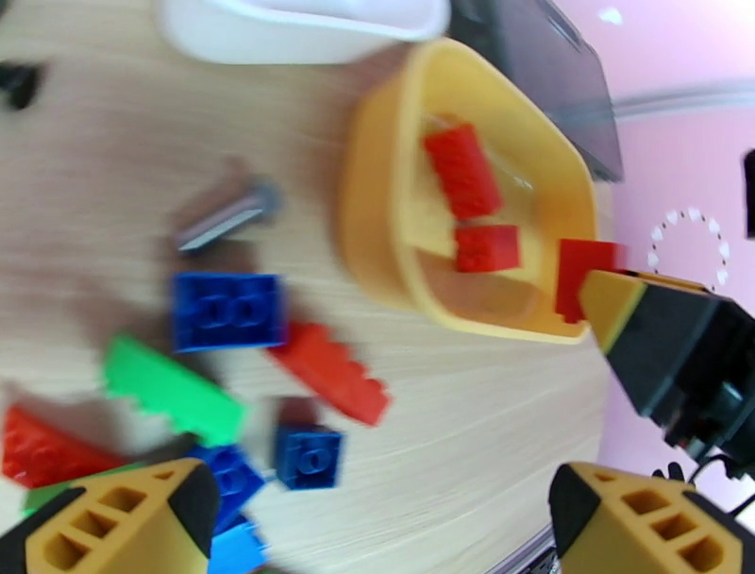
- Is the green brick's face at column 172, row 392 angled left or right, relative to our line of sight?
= Right
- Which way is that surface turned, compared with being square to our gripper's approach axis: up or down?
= Up
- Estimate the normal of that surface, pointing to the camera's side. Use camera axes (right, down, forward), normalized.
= x=0.62, y=0.02, z=-0.78
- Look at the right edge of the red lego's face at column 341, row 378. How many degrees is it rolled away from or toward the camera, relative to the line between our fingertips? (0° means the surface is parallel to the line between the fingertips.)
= Away by 39°
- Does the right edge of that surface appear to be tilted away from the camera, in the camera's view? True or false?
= True
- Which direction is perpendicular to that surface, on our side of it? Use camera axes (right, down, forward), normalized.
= x=0.63, y=-0.02, z=-0.78
